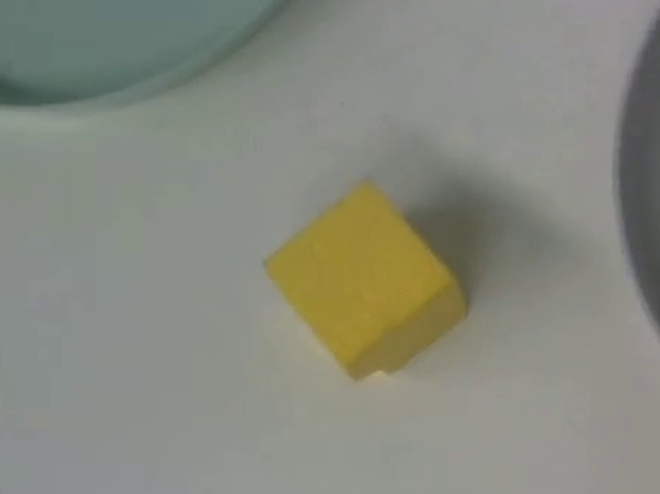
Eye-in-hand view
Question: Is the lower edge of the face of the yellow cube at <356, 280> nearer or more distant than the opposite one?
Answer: nearer

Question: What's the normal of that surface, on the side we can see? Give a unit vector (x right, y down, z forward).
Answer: x=-0.18, y=-0.28, z=-0.94

